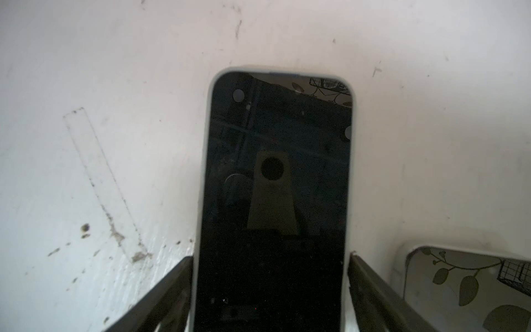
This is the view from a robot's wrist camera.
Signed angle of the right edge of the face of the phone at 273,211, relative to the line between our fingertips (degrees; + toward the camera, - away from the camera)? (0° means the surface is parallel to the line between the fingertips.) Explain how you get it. Normal (right, down, forward): (0.00, -0.01, -1.00)
Line between the fingertips: (1.00, 0.00, -0.03)
Result: -1
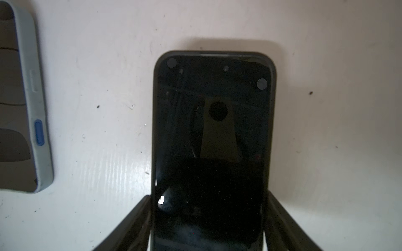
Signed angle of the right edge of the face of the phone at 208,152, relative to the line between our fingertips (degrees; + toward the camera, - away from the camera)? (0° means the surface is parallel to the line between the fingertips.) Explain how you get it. Normal (right, down, forward): (-0.12, 0.06, -0.99)
Line between the fingertips: (1.00, 0.00, -0.03)
Result: 5
